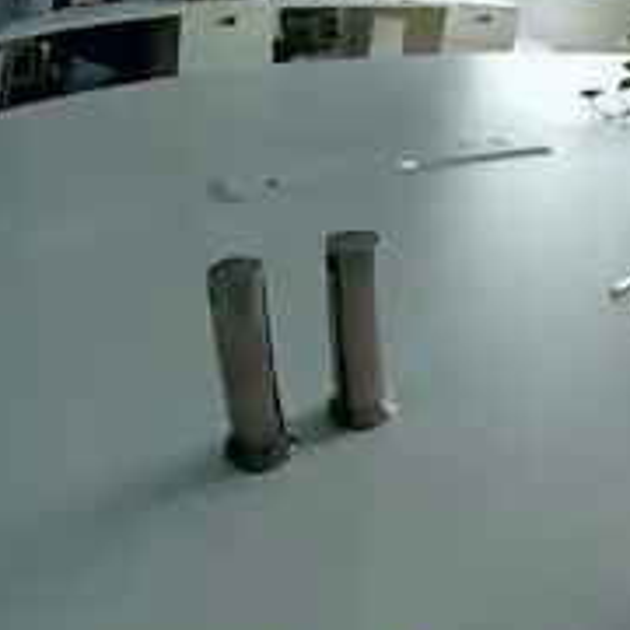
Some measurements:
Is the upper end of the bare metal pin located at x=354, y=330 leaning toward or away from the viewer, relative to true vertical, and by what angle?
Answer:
Away by 1°
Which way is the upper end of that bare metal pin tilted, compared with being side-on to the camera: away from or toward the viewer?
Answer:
Toward
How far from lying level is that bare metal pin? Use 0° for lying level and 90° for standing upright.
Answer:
88°
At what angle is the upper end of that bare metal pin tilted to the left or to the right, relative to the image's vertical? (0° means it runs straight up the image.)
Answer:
Left by 4°
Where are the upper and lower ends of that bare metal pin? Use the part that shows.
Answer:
x=350, y=232 and x=364, y=429
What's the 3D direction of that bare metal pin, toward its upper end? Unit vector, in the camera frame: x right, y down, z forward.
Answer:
(-0.09, -0.90, -0.42)
